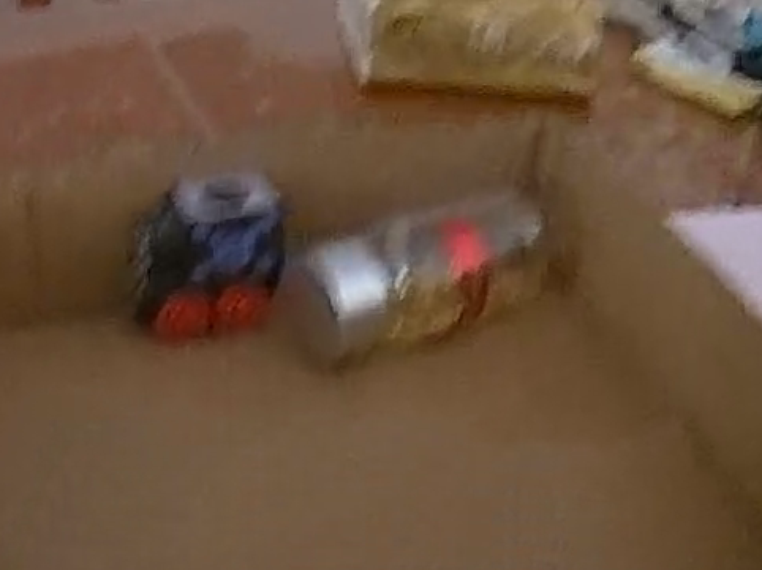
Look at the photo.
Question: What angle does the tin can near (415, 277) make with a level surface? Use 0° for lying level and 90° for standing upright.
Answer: 7°

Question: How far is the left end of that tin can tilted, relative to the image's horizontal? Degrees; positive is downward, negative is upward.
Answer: 22

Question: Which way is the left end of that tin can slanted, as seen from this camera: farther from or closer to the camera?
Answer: closer to the camera

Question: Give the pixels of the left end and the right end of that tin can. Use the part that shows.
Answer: (284, 330) and (546, 225)

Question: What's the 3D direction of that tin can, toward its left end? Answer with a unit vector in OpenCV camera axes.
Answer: x=-0.82, y=0.34, z=-0.47

